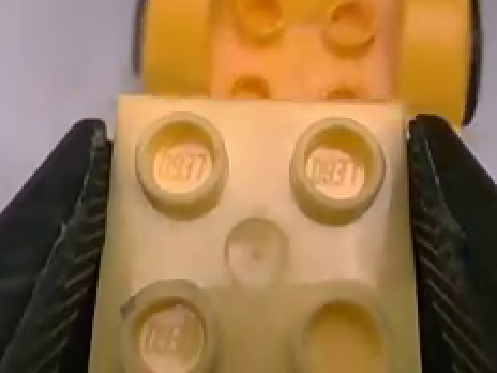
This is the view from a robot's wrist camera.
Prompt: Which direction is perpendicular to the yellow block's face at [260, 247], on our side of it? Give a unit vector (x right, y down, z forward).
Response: (-0.01, -0.20, -0.98)

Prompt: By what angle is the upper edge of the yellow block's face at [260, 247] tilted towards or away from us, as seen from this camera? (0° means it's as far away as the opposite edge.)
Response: 8 degrees away from us

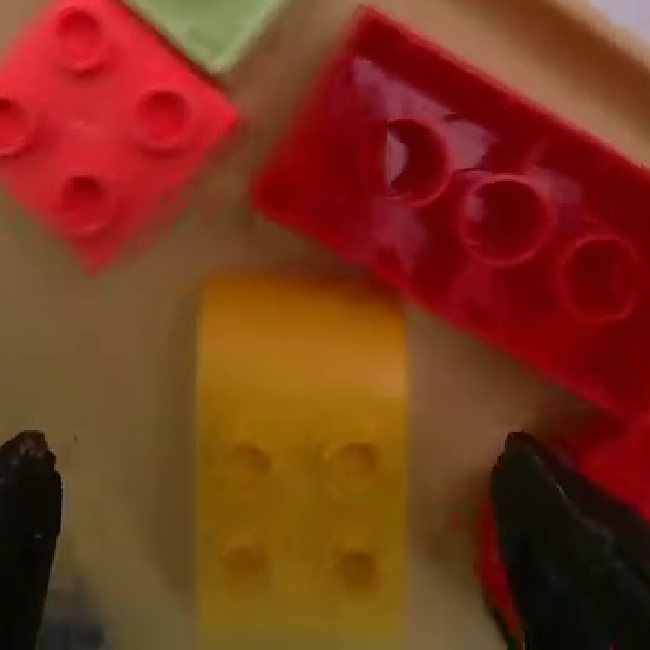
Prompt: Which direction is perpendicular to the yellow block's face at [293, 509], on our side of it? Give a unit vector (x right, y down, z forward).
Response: (0.03, 0.25, -0.97)

